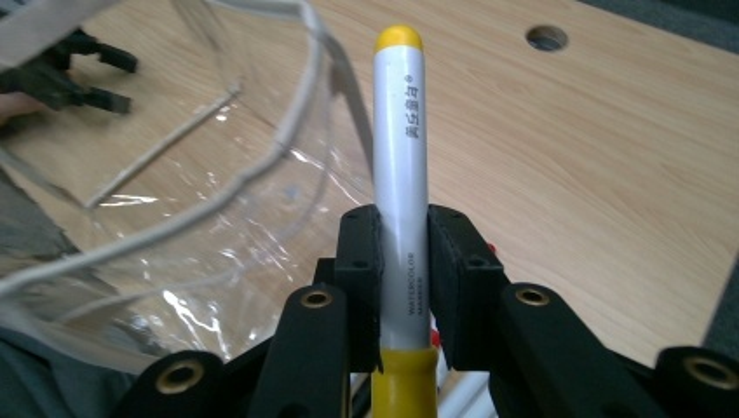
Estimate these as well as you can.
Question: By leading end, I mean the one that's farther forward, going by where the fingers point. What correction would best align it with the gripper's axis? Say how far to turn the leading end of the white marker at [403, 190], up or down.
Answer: Turn it 60 degrees down

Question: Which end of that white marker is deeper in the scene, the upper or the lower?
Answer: Upper

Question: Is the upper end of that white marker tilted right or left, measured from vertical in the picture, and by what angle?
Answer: 2 degrees left

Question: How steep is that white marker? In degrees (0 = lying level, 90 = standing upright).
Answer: 17 degrees

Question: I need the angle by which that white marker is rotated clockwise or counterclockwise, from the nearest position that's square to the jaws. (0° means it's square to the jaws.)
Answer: 1 degree counterclockwise

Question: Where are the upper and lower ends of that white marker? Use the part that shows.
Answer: [398, 26] and [407, 349]

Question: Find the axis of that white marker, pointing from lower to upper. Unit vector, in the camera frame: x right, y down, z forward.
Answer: x=-0.01, y=-0.98, z=0.21

